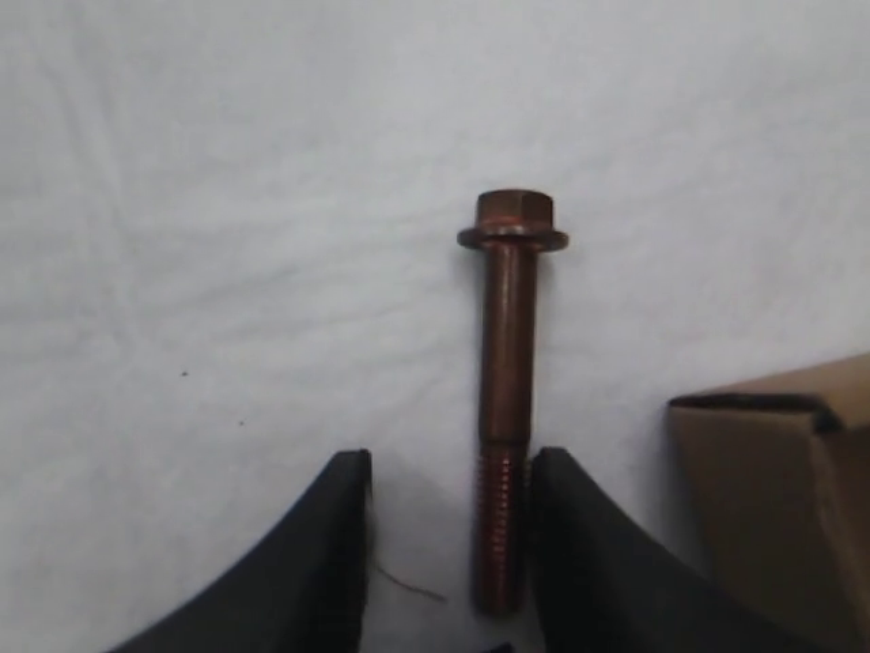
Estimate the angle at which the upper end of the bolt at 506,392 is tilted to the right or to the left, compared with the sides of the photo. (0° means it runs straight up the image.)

Right by 2 degrees.

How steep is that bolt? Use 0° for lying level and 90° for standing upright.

5 degrees.

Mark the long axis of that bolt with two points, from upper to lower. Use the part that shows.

513,189 and 499,616

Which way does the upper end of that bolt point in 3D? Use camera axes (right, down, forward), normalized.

(0.04, -1.00, -0.01)

